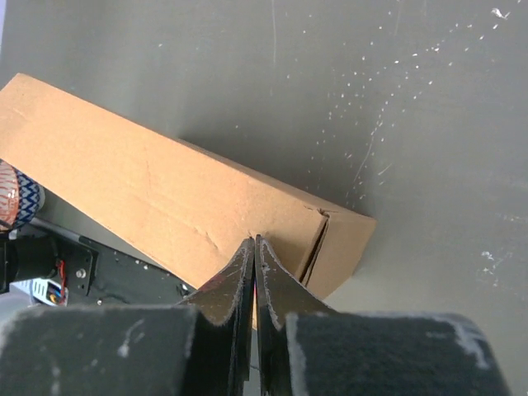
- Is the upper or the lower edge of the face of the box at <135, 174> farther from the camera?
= upper
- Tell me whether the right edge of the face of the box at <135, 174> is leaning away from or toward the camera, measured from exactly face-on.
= toward
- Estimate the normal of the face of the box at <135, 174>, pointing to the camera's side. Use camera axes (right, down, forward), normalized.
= (-0.33, -0.20, -0.92)
